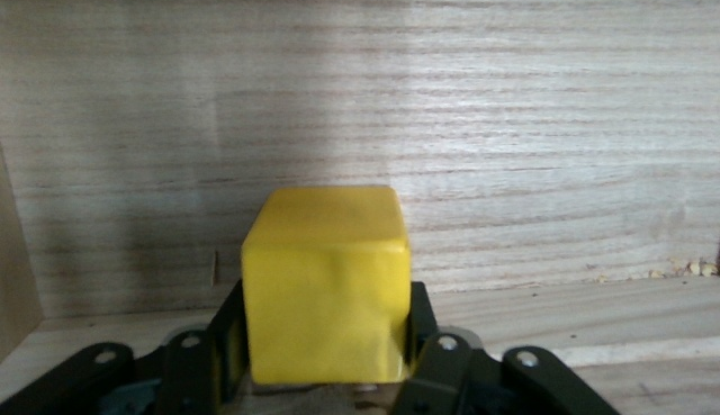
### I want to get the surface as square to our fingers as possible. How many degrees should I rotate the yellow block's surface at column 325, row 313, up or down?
turn it up by 3 degrees

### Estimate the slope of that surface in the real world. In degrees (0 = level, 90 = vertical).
7 degrees

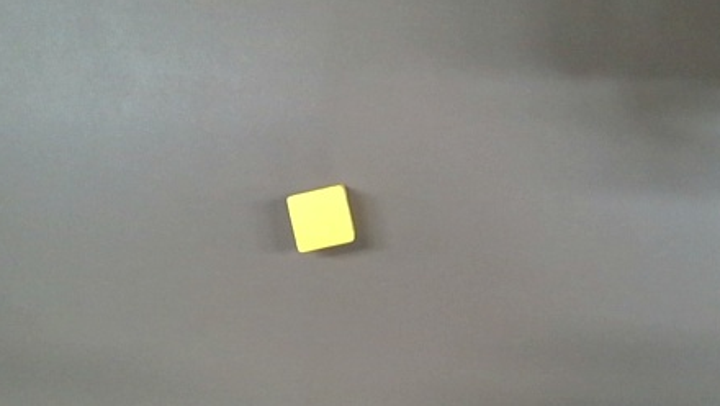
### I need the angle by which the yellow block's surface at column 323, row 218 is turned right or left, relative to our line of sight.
left by 3 degrees

